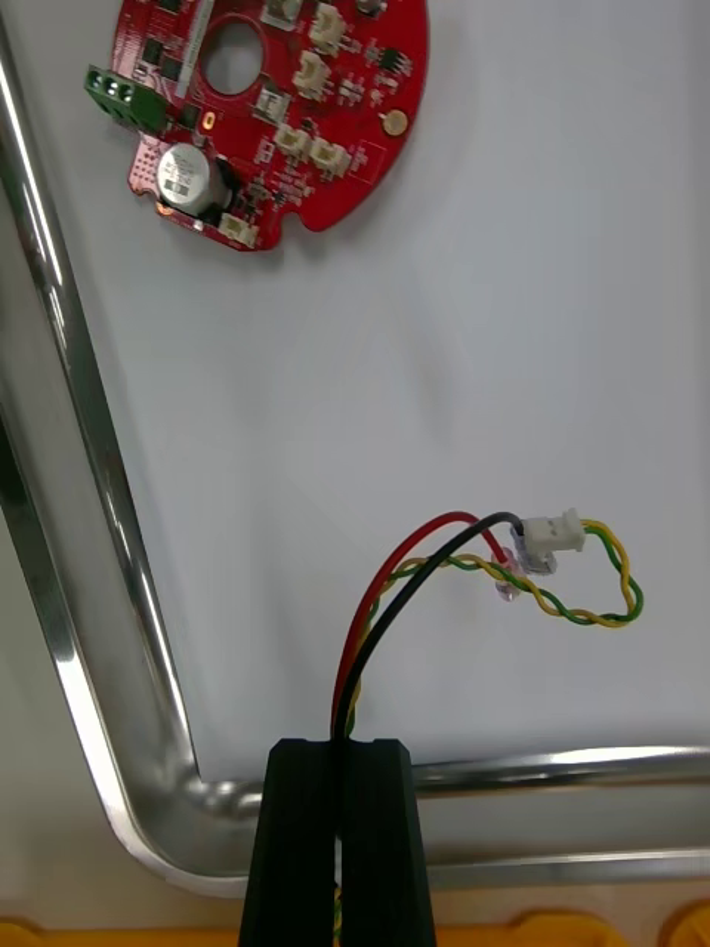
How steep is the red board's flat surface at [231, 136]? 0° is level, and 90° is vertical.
8 deg
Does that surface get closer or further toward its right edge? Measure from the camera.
closer
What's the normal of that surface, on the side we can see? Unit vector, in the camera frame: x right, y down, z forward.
[-0.23, 0.17, -0.96]
